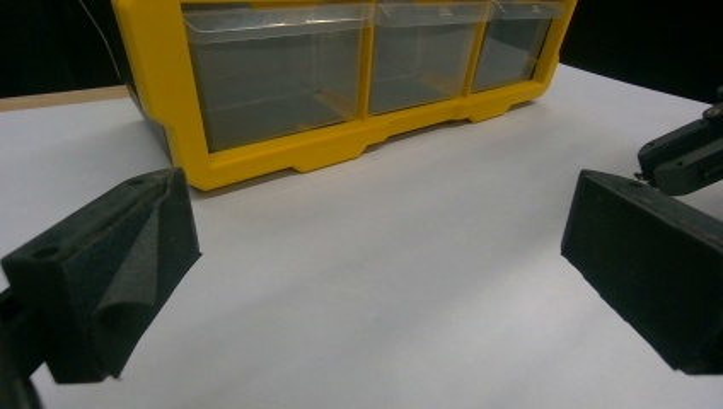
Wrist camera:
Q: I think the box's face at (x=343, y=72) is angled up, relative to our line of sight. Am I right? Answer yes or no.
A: No.
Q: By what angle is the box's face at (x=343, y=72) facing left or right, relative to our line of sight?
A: Right by 37 deg.
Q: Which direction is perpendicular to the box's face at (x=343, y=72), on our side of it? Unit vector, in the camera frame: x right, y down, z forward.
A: x=0.60, y=0.54, z=-0.59
